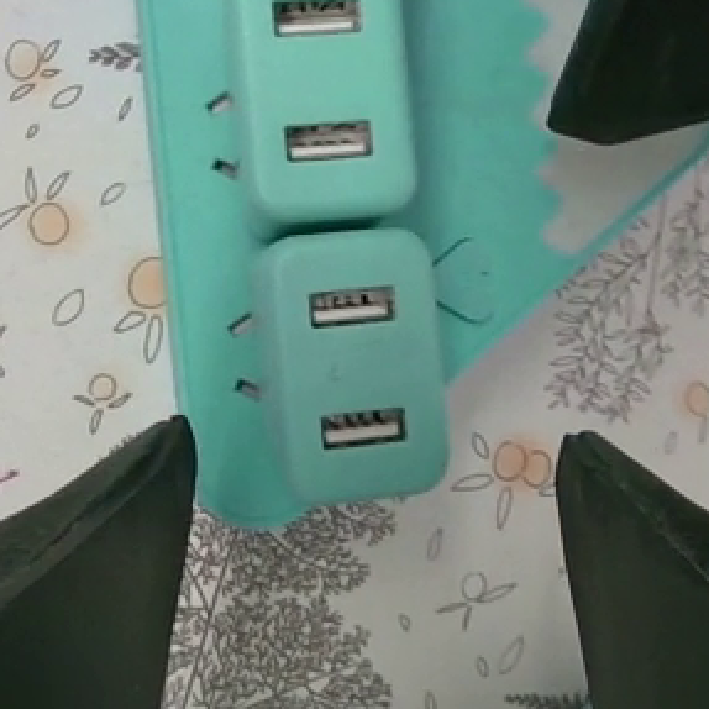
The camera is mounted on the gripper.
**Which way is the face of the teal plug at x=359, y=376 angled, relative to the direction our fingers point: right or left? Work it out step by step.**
Normal (right, down, forward): x=0.16, y=0.15, z=-0.97
Fingers: x=0.03, y=-0.78, z=0.62
Result: right

